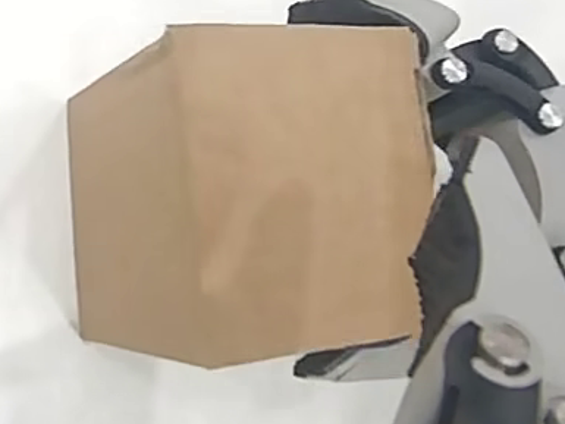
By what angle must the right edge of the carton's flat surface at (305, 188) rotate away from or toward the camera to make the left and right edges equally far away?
Turn it 31 degrees toward the camera.
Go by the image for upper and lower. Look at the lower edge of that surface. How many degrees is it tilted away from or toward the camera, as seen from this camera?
4 degrees toward the camera.
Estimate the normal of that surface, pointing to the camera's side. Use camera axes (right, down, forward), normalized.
x=0.48, y=-0.03, z=-0.88
